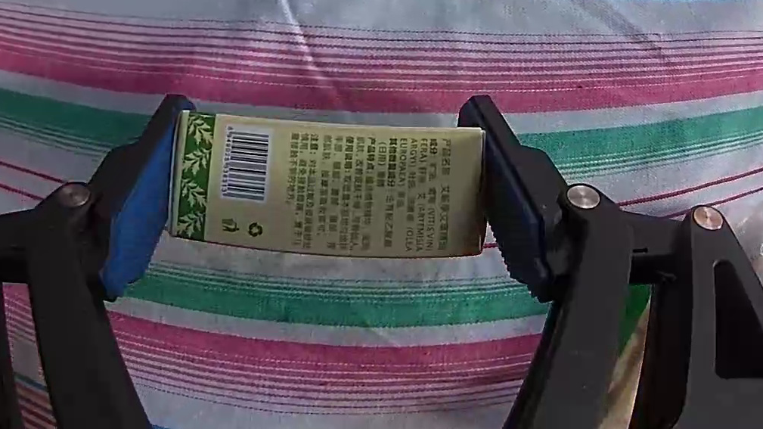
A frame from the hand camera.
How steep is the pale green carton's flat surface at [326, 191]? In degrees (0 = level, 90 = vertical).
3 degrees
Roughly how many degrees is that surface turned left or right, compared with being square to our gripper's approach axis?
left by 5 degrees
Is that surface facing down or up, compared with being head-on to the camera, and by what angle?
down by 2 degrees
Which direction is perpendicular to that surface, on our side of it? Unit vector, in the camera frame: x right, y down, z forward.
[0.05, 0.08, -1.00]
